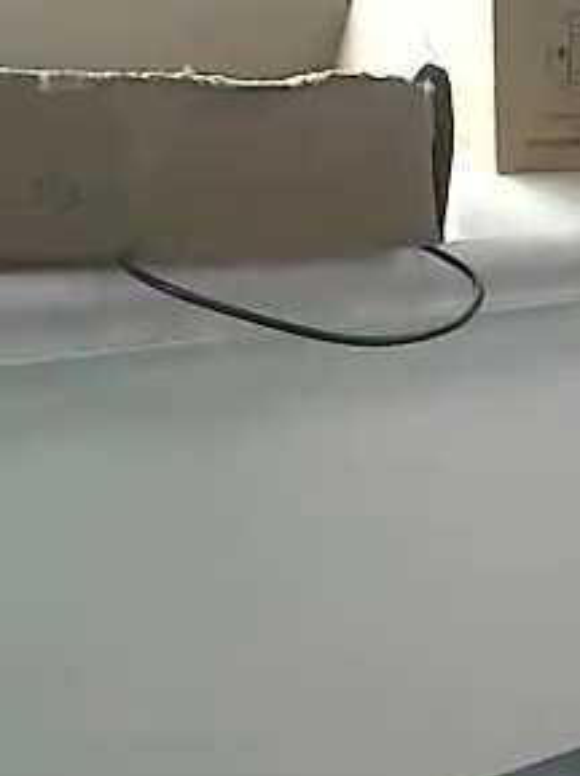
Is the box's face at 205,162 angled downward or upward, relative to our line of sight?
down
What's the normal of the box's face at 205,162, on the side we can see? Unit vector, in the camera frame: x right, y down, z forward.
x=0.05, y=0.59, z=-0.80
